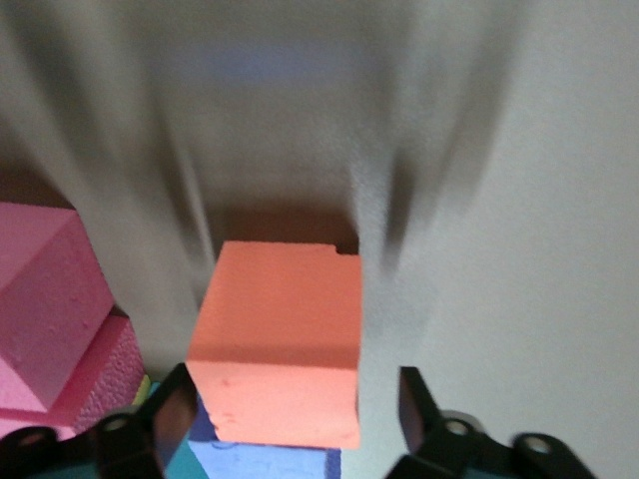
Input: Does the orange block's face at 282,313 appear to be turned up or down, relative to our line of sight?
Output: up
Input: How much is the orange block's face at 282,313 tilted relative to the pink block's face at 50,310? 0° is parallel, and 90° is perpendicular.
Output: 87 deg
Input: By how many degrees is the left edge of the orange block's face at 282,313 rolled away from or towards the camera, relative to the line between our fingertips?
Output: 2 deg towards the camera
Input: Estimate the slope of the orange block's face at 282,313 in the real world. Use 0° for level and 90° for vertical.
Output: 89 deg
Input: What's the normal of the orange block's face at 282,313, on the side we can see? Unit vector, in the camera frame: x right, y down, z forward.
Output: [0.01, -0.75, -0.66]
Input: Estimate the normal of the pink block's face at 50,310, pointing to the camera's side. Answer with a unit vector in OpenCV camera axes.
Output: [0.99, 0.10, -0.02]
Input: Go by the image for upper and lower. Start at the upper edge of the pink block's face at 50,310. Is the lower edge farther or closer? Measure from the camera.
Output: farther
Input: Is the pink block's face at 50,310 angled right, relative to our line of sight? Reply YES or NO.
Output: YES
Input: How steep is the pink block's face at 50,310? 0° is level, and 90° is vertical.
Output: 89 deg
